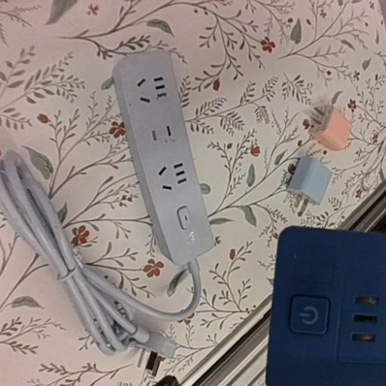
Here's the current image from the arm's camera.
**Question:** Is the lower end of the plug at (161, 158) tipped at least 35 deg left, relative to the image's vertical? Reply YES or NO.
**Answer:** NO

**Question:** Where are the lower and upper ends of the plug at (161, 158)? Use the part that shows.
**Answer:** (189, 262) and (141, 52)

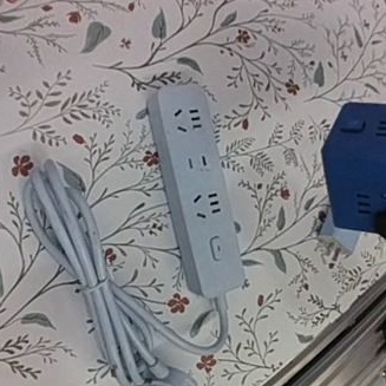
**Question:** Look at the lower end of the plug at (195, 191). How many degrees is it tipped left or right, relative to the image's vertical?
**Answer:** 12 deg right

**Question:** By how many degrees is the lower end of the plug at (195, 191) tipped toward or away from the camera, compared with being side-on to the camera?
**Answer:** 1 deg away from the camera

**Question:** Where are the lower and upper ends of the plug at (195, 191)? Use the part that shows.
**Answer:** (218, 296) and (174, 85)

